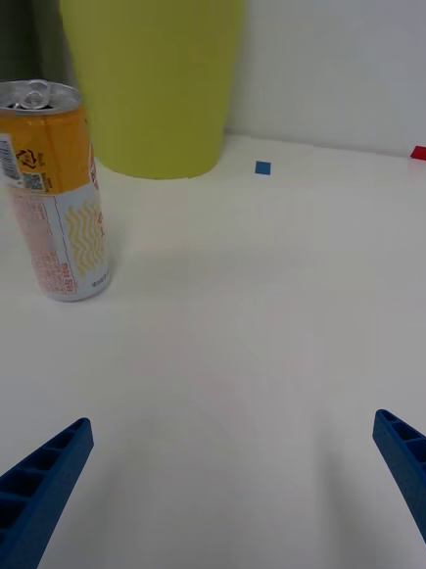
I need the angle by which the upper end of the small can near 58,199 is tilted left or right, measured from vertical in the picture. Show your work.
Ends: upper 36,80; lower 76,300
Result: 10 degrees left.
